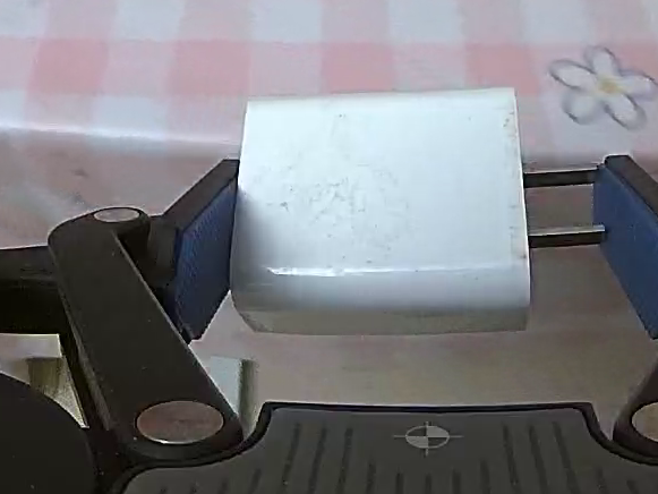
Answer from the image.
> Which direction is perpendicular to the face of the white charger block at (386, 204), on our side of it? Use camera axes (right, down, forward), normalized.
(-0.13, -0.35, -0.93)
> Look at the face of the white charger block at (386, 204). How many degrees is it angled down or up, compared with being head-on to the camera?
Up by 24 deg
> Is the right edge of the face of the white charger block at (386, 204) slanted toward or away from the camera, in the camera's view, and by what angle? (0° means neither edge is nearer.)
Toward by 5 deg
